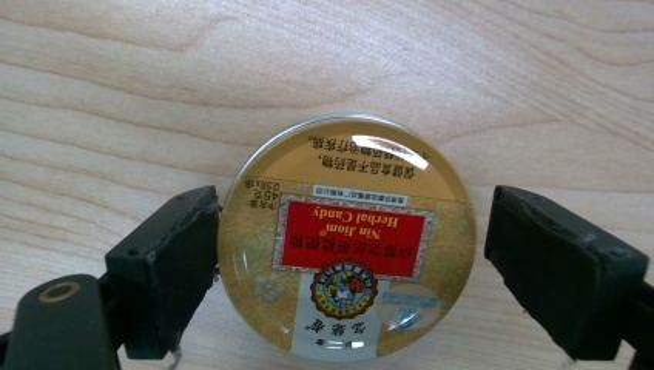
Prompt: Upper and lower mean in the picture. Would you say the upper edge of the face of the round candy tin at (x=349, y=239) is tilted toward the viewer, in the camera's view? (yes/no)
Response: yes

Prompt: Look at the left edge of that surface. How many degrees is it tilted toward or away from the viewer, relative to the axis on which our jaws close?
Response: toward the viewer by 4 deg

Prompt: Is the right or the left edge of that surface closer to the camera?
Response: the left edge

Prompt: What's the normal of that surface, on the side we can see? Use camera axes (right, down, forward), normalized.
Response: [0.08, 0.23, -0.97]

